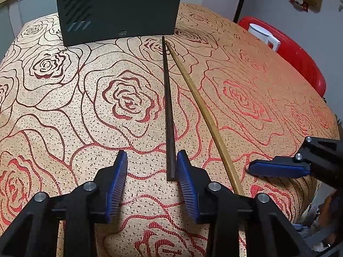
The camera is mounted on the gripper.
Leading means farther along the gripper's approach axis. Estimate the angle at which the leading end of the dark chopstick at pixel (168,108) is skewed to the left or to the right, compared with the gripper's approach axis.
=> Right by 2 deg.
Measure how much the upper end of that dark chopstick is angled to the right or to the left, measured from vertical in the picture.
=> Left by 3 deg.
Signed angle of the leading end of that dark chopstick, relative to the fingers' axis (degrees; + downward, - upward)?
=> -35
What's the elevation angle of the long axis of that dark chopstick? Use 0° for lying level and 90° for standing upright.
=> 0 deg.
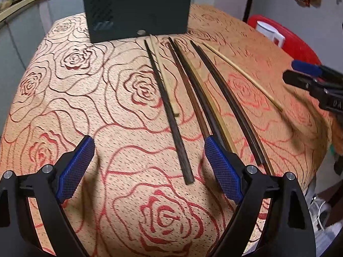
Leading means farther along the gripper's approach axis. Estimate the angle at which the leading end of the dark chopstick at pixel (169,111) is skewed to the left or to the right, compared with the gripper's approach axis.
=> Left by 11 deg.
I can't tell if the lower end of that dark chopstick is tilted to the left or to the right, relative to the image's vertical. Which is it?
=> Right.
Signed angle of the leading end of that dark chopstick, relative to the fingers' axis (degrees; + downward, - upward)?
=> -31
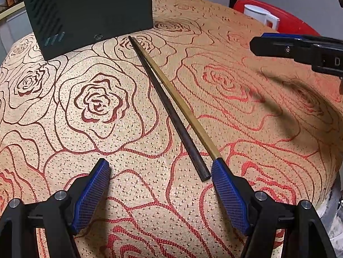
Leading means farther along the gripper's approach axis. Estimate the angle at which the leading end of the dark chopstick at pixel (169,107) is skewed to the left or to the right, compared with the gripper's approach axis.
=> Left by 22 deg.
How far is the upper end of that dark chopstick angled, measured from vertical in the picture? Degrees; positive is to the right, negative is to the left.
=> -29
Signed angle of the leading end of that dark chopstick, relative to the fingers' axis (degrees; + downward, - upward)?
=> -33
